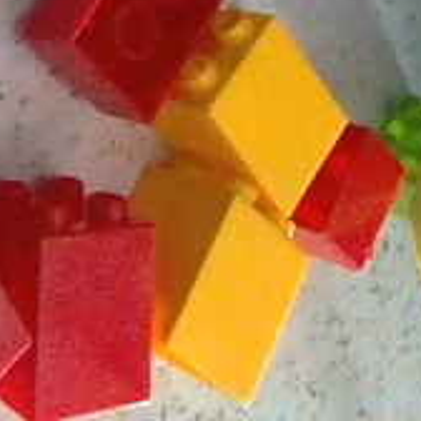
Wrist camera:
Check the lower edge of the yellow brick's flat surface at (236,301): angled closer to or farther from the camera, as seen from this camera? farther
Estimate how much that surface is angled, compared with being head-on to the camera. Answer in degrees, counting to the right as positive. 46
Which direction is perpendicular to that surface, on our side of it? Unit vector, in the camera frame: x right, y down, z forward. x=0.69, y=0.21, z=-0.69
